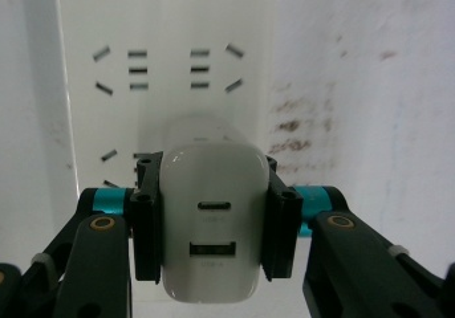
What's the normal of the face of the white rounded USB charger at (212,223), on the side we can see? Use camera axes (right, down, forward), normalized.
(0.19, 0.28, -0.94)

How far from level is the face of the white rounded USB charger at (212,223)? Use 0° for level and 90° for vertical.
3°

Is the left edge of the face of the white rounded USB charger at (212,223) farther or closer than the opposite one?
closer

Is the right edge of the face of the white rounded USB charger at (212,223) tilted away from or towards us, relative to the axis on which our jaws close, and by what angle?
0°

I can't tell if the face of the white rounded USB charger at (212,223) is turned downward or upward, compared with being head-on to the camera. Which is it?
down

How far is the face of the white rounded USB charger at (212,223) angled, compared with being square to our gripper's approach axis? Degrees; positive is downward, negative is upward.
-2

